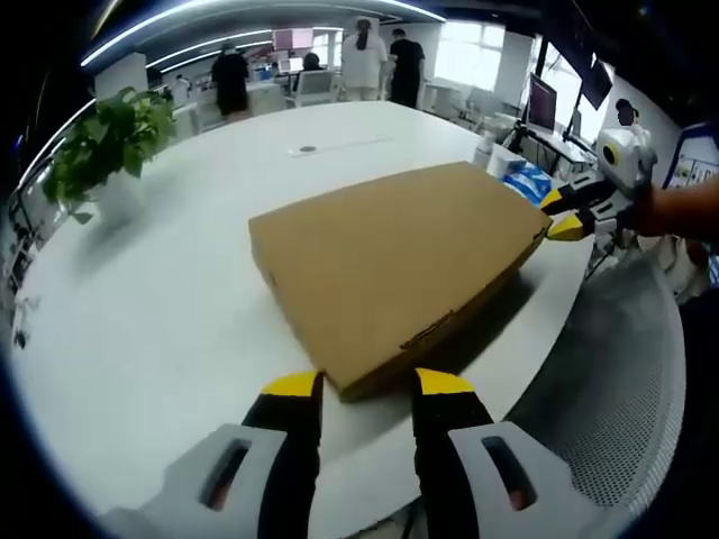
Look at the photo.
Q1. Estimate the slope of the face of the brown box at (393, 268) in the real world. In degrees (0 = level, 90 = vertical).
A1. 2 degrees

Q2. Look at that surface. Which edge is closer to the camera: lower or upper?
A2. lower

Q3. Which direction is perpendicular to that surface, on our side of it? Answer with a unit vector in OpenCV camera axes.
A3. (0.05, -0.62, -0.78)

